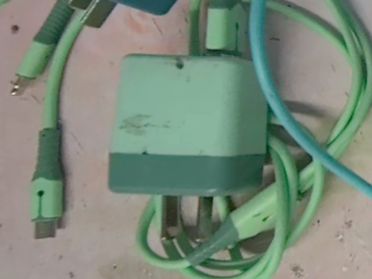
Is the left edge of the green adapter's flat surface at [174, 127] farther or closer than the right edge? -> farther
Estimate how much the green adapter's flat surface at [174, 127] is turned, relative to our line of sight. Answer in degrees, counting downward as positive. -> -3
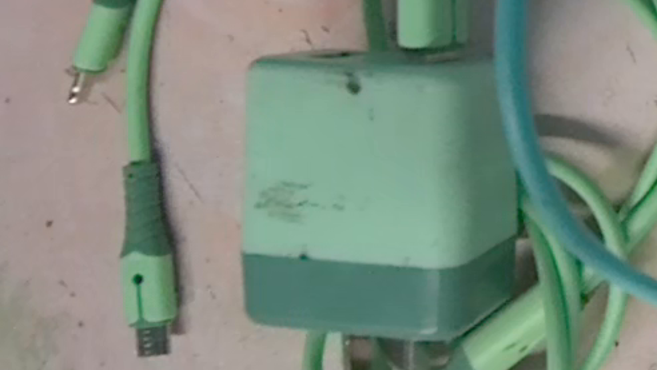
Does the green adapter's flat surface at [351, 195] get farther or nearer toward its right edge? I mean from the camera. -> nearer
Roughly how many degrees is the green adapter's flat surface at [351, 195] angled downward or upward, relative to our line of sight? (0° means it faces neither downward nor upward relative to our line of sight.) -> 12 degrees down
